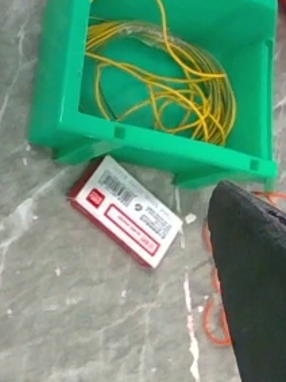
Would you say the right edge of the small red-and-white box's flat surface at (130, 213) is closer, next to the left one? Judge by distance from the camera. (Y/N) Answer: N
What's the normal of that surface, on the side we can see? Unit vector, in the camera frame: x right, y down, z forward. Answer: x=0.48, y=-0.11, z=-0.87
